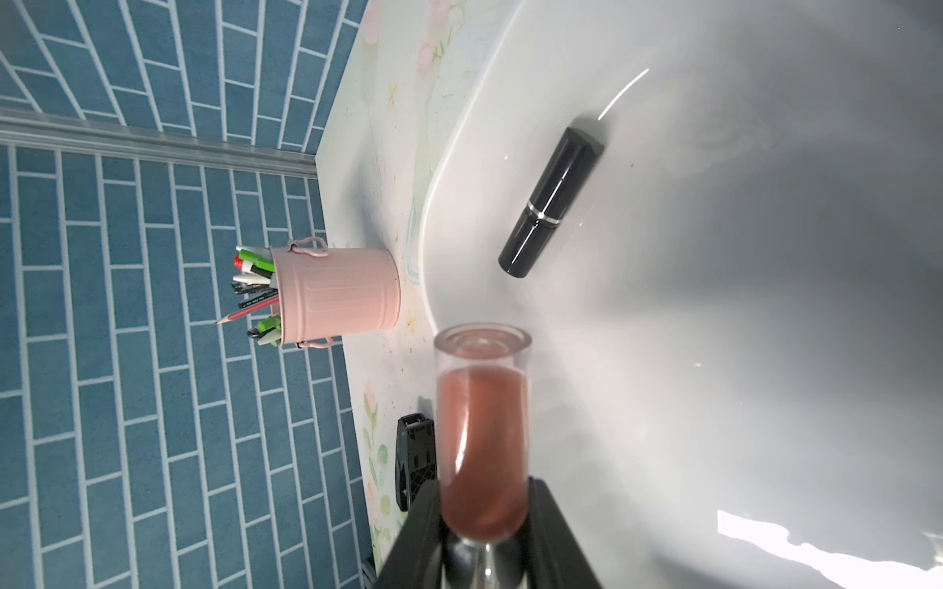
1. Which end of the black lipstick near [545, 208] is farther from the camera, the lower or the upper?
The lower end.
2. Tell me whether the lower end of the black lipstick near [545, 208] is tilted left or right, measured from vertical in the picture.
Left.
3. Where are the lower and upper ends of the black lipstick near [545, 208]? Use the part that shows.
[507, 272] and [589, 135]
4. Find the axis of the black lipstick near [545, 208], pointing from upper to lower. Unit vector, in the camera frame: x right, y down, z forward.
x=-0.37, y=0.65, z=0.66
